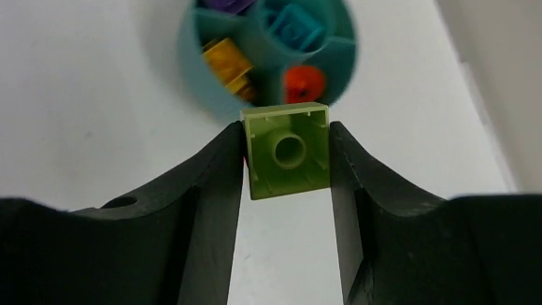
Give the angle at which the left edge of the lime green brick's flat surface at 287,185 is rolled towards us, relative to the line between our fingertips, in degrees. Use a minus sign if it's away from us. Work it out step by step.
Normal (right, down, forward): [0.15, 0.24, -0.96]
Line between the fingertips: [1.00, 0.00, -0.09]
Result: 14
